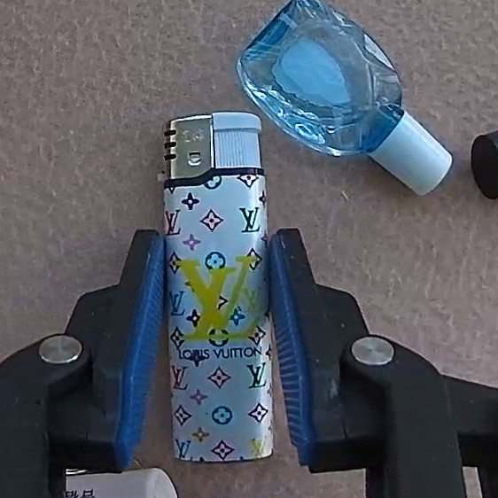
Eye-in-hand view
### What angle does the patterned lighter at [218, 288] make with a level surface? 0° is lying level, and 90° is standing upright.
4°

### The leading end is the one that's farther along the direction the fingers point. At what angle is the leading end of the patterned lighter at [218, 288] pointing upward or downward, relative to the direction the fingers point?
up by 63°

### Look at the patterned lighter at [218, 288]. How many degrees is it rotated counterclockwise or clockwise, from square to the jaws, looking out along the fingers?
CCW by 2°

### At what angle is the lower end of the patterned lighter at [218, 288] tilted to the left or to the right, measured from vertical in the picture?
right by 1°

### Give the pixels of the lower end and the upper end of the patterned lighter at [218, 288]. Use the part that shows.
[223, 461] and [214, 112]

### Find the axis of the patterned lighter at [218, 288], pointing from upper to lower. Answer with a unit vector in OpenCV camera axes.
x=0.03, y=1.00, z=0.05

